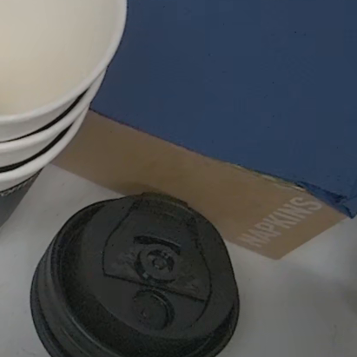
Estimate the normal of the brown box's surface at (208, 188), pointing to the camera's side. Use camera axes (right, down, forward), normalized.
[-0.24, 0.81, -0.53]
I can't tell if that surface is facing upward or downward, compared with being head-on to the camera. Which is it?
down
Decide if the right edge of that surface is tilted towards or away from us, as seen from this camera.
towards
